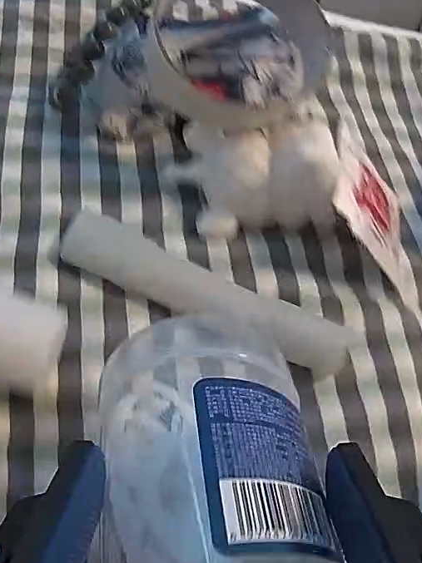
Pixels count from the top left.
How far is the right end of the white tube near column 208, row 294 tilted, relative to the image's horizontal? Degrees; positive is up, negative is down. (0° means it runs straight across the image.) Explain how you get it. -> Ends: right column 352, row 354; left column 64, row 234
Result: -23
